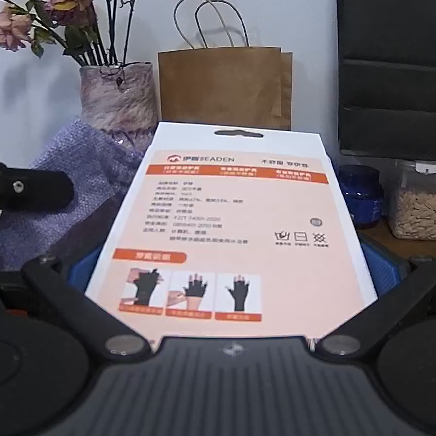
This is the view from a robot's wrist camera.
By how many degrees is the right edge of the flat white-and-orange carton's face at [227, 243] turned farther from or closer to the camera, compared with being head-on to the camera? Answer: 4 degrees farther
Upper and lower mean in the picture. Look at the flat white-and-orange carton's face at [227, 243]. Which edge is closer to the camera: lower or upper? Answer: Lower
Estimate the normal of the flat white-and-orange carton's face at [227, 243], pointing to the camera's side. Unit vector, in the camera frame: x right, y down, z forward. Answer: (0.03, -0.76, -0.65)
